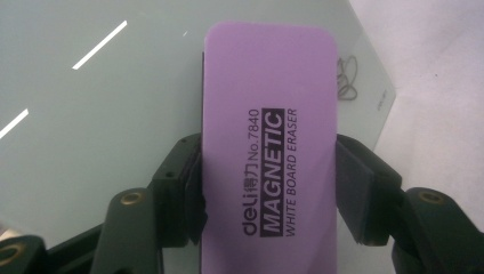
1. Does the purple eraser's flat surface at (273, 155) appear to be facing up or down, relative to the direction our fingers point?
up
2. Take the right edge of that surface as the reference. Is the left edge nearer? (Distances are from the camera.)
yes
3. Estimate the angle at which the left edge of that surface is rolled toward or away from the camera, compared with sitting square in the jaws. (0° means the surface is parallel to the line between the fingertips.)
7 degrees toward the camera
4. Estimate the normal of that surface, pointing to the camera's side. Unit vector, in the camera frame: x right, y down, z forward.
x=0.12, y=-0.09, z=-0.99
